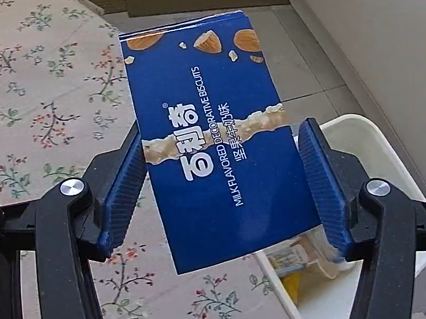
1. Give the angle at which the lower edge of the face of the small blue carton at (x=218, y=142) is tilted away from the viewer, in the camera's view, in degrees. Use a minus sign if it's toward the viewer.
-7
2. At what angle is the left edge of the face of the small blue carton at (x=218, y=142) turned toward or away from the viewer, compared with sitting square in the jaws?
5 degrees toward
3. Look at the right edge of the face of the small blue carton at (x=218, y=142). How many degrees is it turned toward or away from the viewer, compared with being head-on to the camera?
5 degrees away
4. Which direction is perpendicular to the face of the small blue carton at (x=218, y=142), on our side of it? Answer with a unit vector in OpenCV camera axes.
[0.06, -0.07, -1.00]
